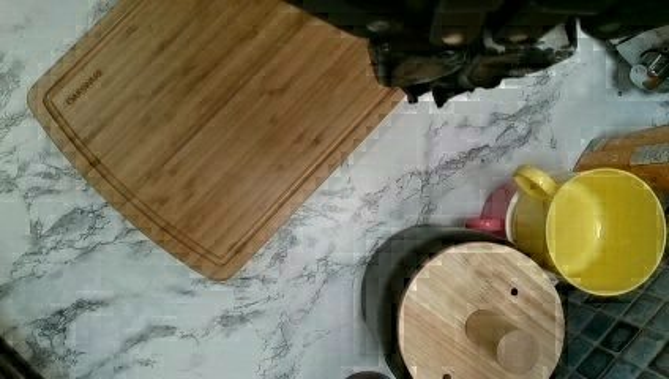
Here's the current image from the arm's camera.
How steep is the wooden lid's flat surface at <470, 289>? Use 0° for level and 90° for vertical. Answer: 3 degrees
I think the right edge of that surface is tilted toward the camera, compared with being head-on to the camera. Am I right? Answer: Nope
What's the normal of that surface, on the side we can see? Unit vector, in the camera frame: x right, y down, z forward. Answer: x=0.09, y=-0.05, z=-0.99
